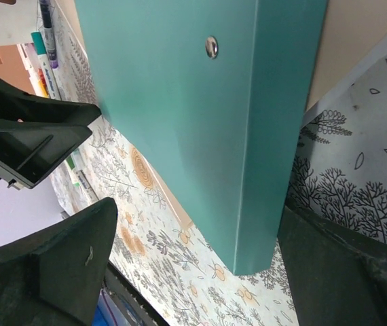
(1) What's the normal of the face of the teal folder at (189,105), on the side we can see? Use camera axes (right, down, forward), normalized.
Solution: (-0.86, 0.31, -0.41)
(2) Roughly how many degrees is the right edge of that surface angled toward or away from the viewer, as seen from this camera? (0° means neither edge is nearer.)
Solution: 63 degrees toward
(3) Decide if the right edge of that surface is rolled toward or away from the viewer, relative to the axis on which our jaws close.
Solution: toward
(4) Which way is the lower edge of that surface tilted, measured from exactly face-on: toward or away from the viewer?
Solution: away
